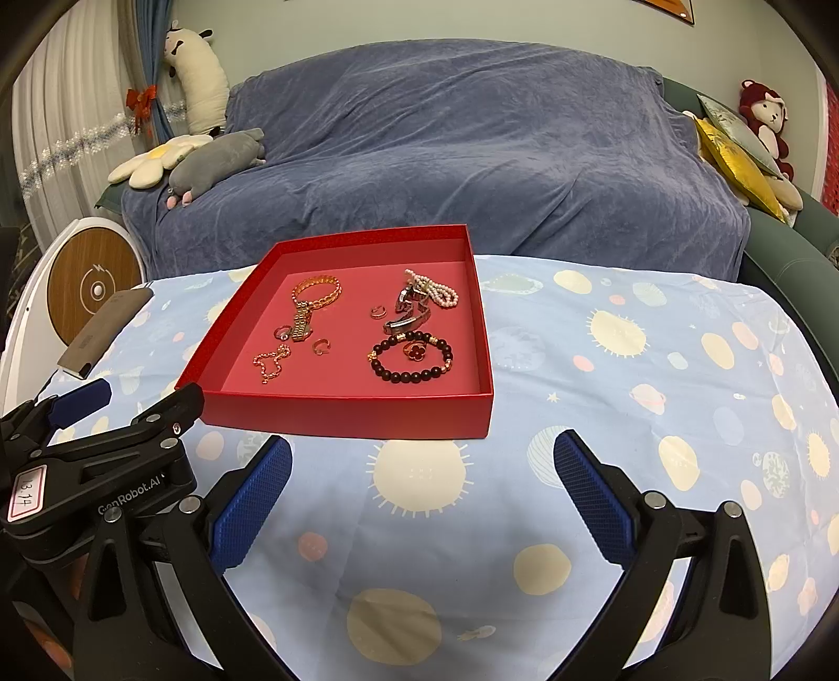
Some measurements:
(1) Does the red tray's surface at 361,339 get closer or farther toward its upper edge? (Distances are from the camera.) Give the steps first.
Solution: Normal (right, down, forward): [-0.09, -0.72, -0.69]
Result: farther
